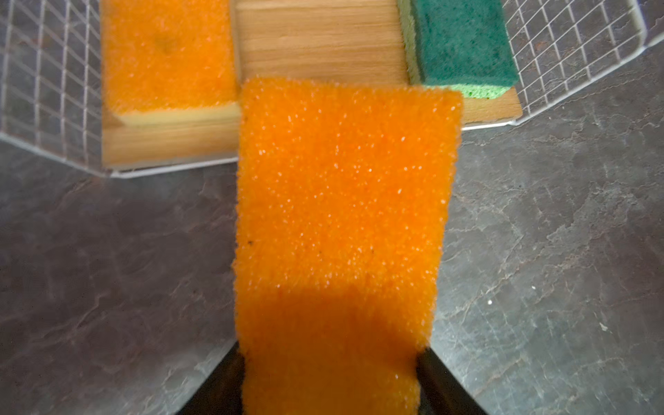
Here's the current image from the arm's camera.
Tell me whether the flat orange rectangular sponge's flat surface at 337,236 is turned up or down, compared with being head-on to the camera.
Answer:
Down.
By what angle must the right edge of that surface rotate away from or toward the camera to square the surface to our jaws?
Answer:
Turn it away from the camera by 1°.
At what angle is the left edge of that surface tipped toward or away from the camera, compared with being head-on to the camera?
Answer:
Toward the camera by 2°.
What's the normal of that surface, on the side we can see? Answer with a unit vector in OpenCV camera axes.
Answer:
x=0.01, y=0.07, z=-1.00
